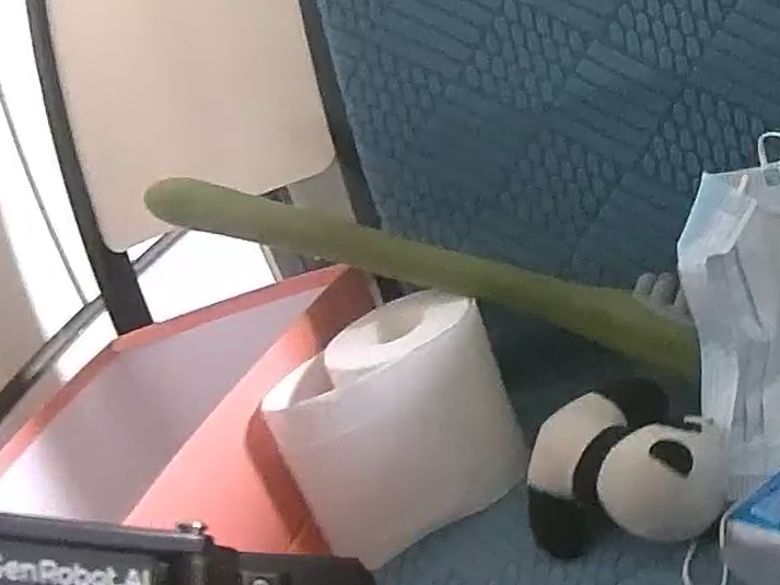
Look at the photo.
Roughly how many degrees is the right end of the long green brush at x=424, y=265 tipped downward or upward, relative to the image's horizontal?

down by 15 deg

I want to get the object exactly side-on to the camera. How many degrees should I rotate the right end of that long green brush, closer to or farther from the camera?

turn it farther from the camera by 23 deg

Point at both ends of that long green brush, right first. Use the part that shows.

x=707, y=345 and x=146, y=191

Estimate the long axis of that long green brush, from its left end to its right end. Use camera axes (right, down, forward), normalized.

[0.90, 0.25, -0.37]

